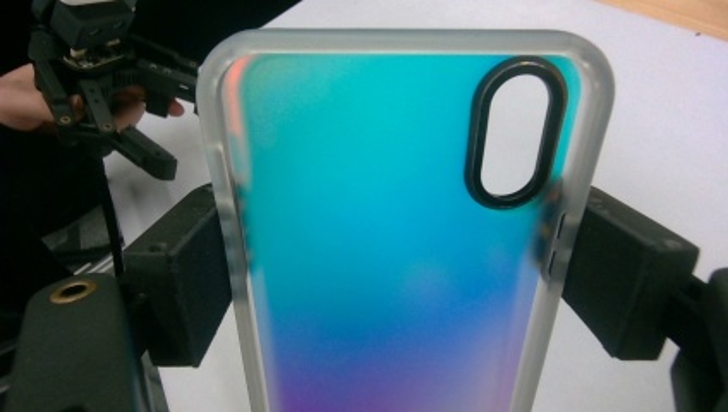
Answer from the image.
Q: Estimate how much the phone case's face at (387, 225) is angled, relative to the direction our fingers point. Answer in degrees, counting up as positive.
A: -5
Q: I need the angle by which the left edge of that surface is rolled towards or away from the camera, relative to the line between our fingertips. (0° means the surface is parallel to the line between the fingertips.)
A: 1 deg away
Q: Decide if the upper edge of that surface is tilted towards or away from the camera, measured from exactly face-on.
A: towards
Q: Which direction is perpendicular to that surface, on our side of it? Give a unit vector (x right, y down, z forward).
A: x=-0.02, y=0.40, z=-0.92
